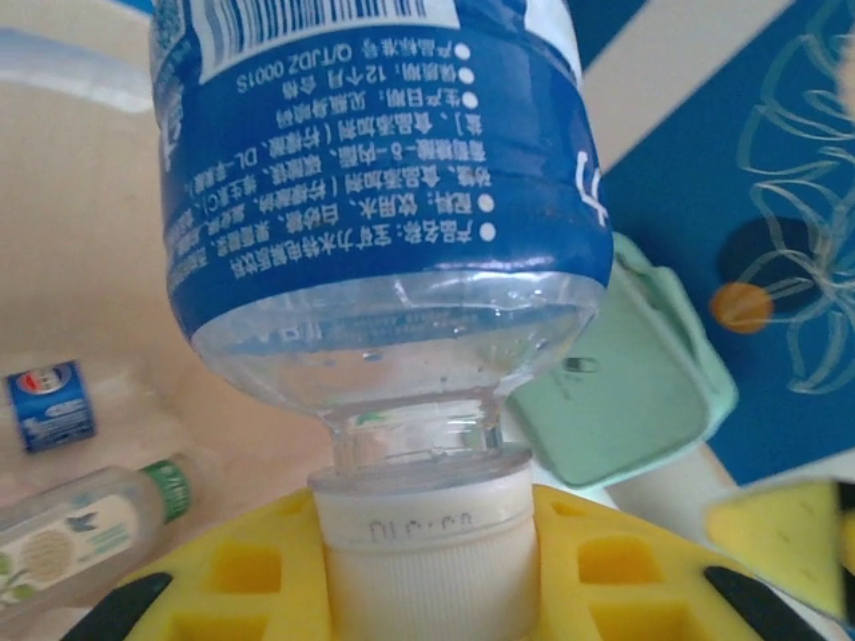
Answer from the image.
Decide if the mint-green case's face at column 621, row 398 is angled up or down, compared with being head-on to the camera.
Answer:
Down
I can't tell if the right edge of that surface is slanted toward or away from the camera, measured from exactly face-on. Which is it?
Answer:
Toward the camera
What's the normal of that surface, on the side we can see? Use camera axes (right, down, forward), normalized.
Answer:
[-0.67, 0.23, -0.71]
